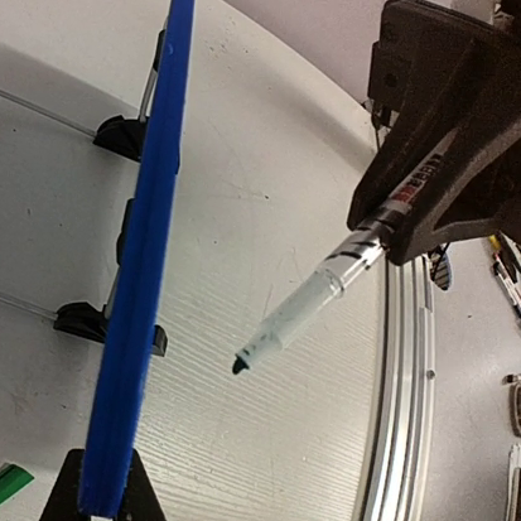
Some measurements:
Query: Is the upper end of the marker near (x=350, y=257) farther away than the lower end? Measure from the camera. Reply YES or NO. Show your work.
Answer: Ends: upper (x=456, y=130); lower (x=232, y=372)
Axis, lower to upper (right, down, forward): [0.70, -0.62, 0.35]
Result: YES
